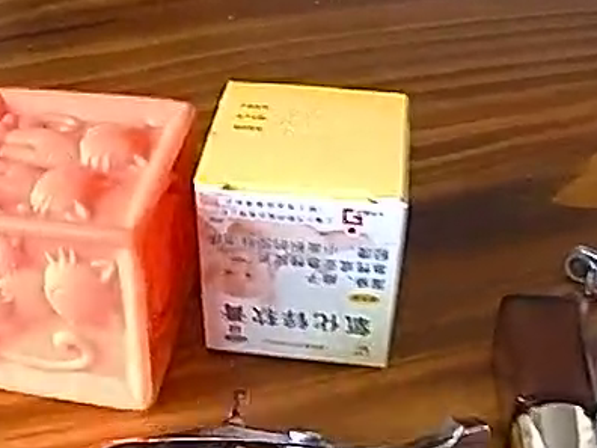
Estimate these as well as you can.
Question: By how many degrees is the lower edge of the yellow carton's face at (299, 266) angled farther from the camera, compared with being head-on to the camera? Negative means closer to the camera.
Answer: 42

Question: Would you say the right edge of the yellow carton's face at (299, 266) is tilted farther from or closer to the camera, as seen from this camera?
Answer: closer

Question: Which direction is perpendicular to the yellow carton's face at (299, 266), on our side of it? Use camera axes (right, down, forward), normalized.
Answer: (-0.12, 0.63, -0.77)

